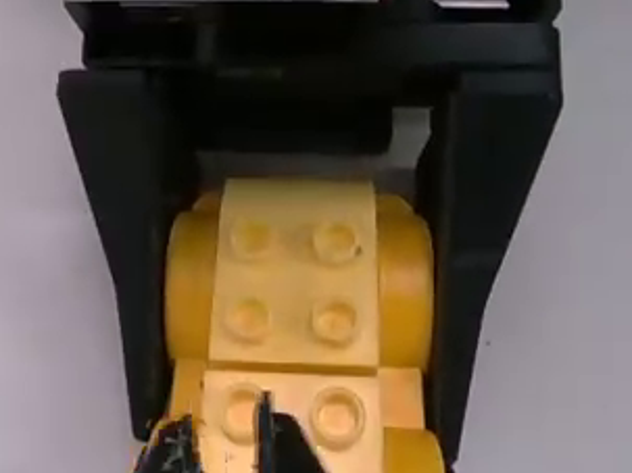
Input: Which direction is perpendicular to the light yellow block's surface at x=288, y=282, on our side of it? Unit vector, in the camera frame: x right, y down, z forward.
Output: x=0.05, y=-0.45, z=-0.89
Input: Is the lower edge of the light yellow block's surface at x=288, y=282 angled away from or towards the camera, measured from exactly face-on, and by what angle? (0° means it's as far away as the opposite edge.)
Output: Towards by 23°.
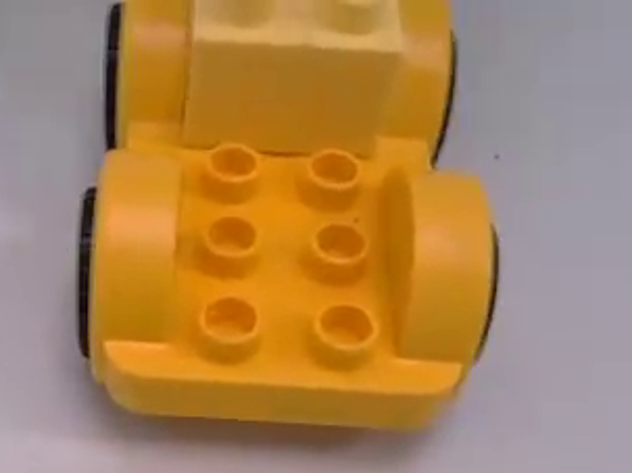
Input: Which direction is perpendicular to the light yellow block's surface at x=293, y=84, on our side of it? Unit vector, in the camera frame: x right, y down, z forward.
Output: x=0.03, y=0.66, z=-0.75
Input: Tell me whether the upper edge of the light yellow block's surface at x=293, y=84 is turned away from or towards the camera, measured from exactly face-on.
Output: Towards.
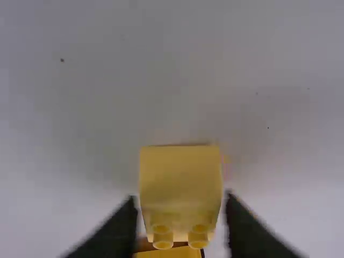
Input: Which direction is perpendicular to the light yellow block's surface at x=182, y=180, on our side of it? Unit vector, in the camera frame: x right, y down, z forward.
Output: x=0.03, y=-0.31, z=-0.95
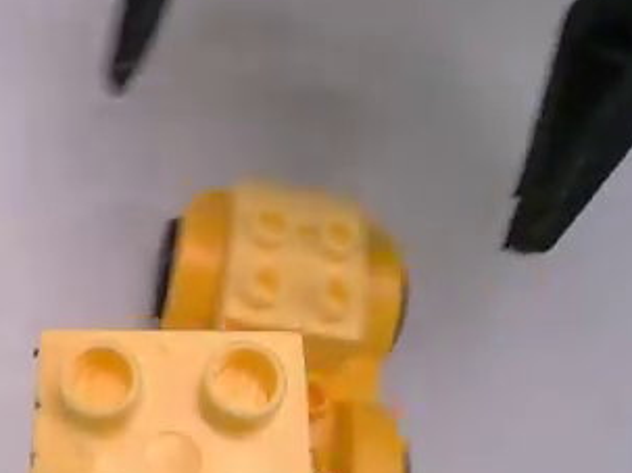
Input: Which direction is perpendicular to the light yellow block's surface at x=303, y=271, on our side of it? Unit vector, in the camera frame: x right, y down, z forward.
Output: x=0.23, y=-0.53, z=-0.82
